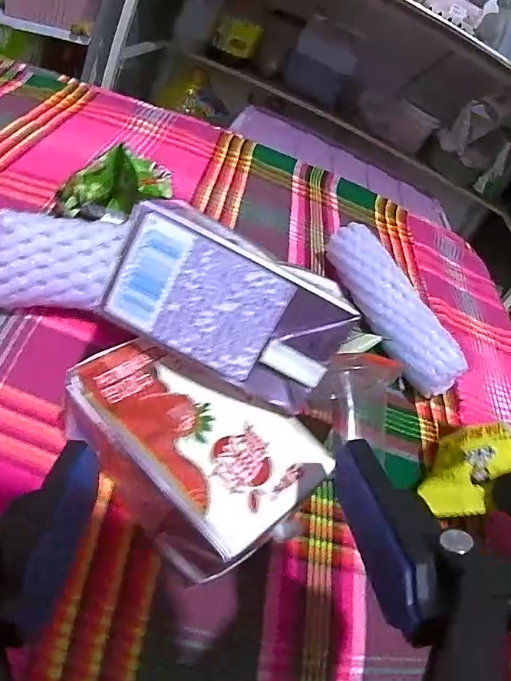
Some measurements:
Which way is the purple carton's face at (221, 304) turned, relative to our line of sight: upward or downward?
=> Down
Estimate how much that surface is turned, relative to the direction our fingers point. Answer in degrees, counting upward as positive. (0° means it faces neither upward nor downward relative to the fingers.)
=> 2
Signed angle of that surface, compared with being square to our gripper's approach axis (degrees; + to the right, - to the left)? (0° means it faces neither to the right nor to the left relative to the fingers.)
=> -5
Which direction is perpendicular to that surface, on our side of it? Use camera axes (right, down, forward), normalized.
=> [-0.01, 0.26, -0.96]
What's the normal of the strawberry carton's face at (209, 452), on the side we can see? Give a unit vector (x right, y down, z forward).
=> [0.33, -0.71, -0.62]
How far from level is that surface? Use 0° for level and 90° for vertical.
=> 6 degrees
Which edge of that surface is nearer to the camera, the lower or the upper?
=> Lower
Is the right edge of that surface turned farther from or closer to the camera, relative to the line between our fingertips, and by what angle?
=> Farther by 16 degrees
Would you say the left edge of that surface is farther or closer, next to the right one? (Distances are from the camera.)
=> Closer
